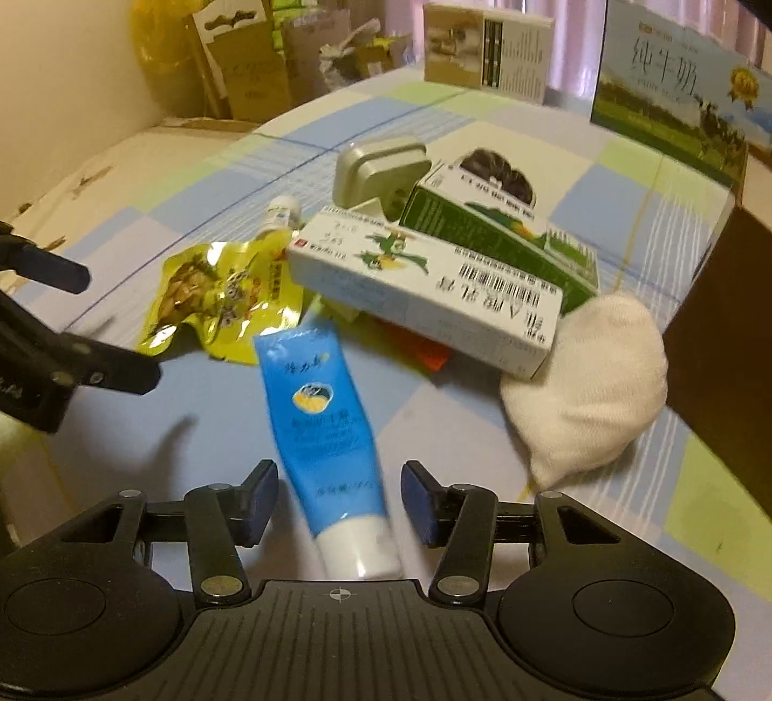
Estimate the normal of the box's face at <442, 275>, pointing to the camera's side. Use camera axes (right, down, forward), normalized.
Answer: x=0.04, y=-0.56, z=-0.83
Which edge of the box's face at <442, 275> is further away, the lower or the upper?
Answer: The upper edge.
